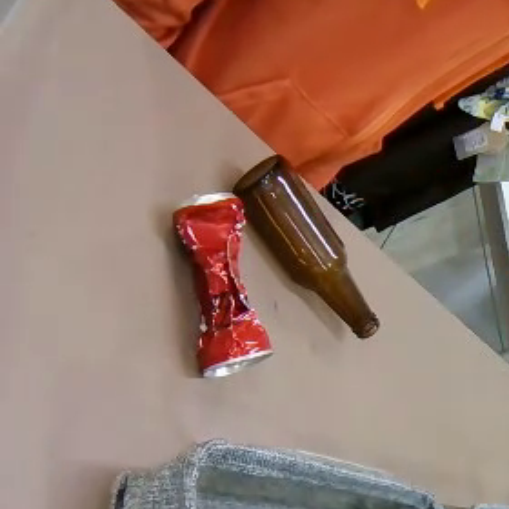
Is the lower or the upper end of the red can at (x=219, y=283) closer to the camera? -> Lower
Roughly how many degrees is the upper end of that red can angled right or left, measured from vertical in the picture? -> Left by 10°
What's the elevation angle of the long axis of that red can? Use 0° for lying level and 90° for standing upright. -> 1°
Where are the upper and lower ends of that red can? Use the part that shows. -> (x=205, y=194) and (x=237, y=371)
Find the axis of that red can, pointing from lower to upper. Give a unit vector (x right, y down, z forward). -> [-0.20, -0.90, 0.39]
